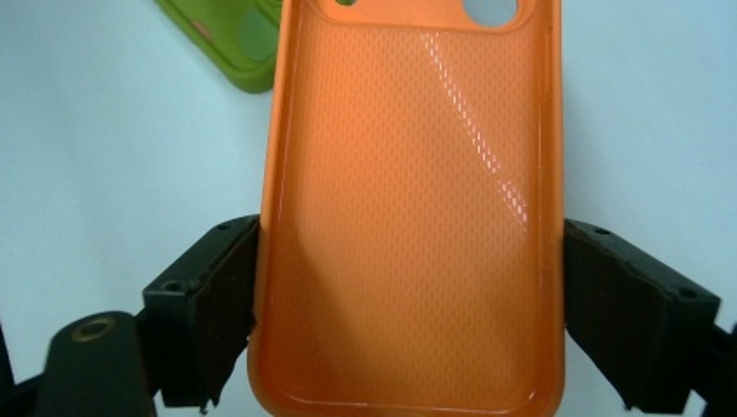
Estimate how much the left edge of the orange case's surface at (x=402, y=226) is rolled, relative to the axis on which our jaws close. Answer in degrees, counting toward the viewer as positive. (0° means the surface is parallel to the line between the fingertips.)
-2
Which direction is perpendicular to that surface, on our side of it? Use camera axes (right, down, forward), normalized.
[-0.02, -0.14, -0.99]
